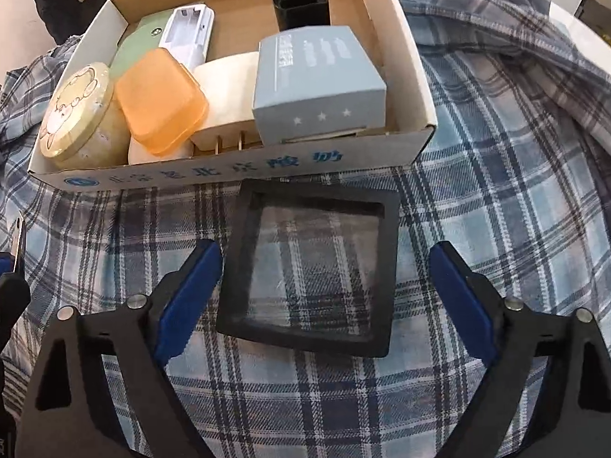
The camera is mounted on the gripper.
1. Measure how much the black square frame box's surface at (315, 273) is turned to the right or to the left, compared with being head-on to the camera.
6° to the left.
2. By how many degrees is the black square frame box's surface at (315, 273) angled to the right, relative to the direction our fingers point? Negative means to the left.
-6
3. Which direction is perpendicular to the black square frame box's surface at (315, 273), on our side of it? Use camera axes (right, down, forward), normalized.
(-0.13, -0.21, -0.97)
